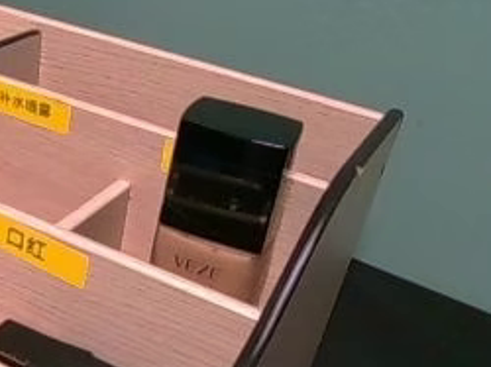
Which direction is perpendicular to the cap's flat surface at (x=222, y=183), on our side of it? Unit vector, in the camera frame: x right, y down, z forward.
[-0.22, 0.39, -0.89]

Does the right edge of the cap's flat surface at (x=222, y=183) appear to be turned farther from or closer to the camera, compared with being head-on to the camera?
closer

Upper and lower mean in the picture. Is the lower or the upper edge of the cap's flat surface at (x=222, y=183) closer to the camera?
upper

